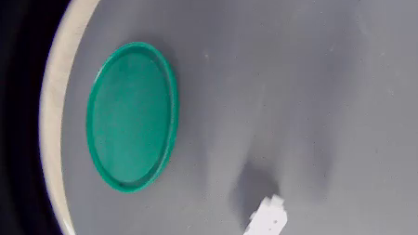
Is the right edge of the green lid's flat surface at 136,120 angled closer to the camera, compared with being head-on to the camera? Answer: yes
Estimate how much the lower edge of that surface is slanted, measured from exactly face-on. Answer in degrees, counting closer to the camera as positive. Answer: 6
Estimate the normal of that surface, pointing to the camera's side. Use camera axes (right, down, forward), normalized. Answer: [-0.29, -0.09, -0.95]
